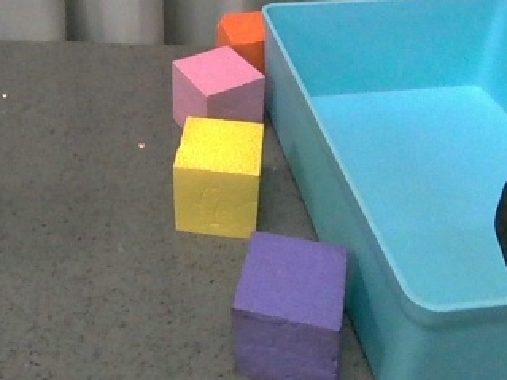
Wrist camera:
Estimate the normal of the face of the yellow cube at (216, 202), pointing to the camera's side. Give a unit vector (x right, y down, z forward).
x=-0.12, y=0.70, z=-0.71
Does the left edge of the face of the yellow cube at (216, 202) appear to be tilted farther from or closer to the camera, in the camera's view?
Farther.
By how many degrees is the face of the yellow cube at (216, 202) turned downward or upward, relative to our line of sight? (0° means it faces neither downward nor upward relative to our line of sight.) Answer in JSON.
{"direction": "down", "degrees": 46}
